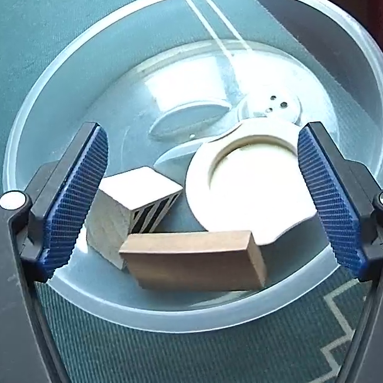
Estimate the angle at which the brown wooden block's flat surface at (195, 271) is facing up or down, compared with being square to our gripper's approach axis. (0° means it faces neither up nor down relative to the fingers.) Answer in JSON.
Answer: {"direction": "up", "degrees": 3}
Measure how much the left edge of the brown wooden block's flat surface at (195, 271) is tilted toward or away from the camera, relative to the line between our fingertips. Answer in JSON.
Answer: {"direction": "away", "degrees": 7}
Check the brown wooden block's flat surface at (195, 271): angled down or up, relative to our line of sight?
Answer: Down.
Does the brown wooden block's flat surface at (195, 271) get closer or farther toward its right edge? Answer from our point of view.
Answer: Closer.
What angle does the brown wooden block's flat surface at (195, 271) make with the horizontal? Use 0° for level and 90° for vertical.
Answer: 60°.
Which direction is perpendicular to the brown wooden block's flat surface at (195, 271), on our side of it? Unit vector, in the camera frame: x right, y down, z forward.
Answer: (-0.15, 0.60, -0.79)
